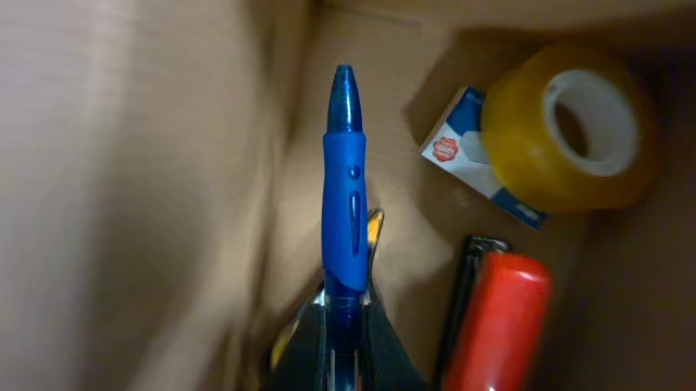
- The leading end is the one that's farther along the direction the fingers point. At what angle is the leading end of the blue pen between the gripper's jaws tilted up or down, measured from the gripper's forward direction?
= Up by 62°
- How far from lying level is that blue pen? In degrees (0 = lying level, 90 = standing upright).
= 11°
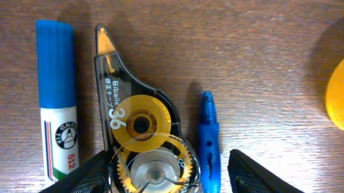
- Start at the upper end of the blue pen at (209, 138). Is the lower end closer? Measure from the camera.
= No
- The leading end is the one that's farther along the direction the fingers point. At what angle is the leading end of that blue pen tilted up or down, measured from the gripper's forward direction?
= Up by 73°
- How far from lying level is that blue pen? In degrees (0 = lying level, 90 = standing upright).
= 0°
